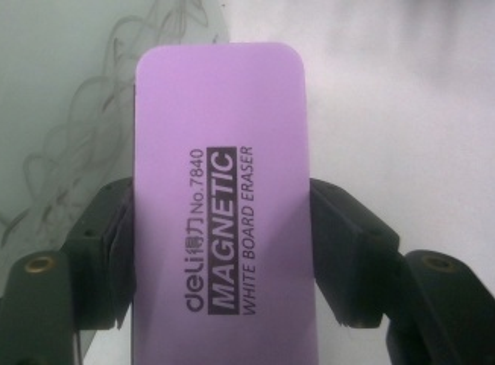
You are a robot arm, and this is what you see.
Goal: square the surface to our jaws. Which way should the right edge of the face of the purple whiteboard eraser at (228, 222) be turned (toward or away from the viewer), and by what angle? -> turn it 1 degree toward the viewer
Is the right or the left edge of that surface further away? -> right
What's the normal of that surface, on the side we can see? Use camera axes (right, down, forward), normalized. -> x=0.20, y=-0.09, z=-0.98
